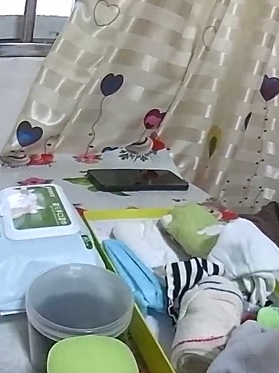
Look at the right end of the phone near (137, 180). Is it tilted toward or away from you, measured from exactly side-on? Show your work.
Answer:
Ends: right (188, 181); left (86, 180)
Axis, left to right (right, down, forward): (0.91, 0.01, 0.41)
Result: Away from me.
